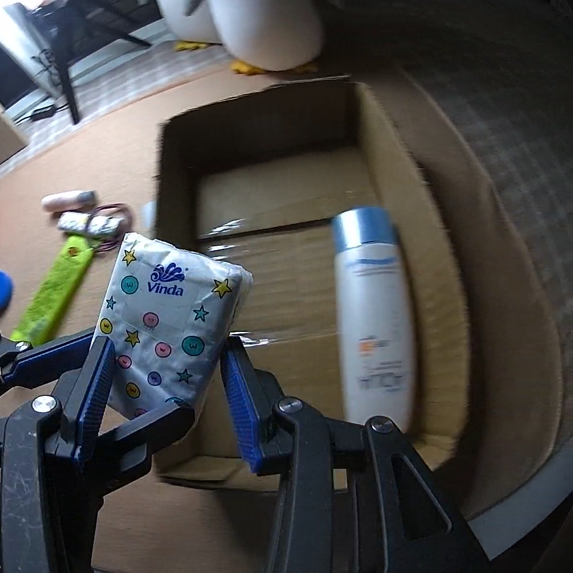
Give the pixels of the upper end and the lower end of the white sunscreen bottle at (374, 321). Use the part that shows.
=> (356, 208) and (375, 434)
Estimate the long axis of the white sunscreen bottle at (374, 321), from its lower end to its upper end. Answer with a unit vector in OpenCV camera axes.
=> x=-0.05, y=-0.94, z=0.33
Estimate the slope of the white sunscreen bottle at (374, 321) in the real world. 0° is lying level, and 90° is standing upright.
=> 1°
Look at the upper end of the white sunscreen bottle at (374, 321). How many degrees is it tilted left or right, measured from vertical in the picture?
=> Left by 5°
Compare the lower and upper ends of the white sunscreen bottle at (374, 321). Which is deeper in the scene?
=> The upper end
